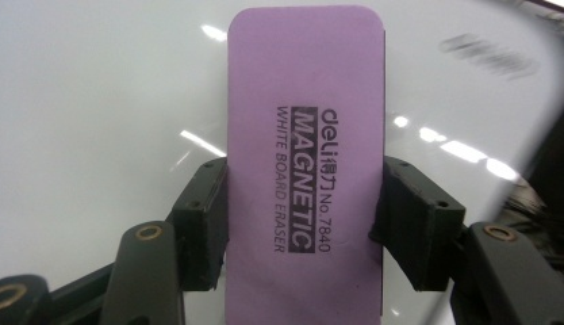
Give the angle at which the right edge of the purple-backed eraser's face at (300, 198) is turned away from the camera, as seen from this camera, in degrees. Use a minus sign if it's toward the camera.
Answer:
0
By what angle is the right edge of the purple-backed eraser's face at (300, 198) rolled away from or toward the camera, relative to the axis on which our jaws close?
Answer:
toward by 5 degrees
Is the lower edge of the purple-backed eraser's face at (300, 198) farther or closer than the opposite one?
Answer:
farther
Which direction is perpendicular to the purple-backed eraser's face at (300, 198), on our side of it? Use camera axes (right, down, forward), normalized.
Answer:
x=-0.06, y=0.10, z=-0.99
